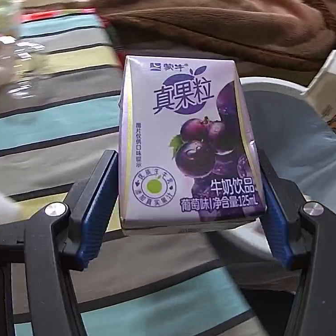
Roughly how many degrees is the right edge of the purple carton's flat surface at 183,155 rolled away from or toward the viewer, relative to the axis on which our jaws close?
Away from the viewer by 5 degrees.

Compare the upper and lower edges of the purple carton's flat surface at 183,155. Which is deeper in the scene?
The upper edge.

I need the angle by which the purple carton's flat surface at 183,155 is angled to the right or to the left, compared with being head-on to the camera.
To the right by 6 degrees.

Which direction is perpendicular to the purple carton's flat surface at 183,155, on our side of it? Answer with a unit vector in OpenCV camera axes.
x=0.05, y=-0.27, z=-0.96

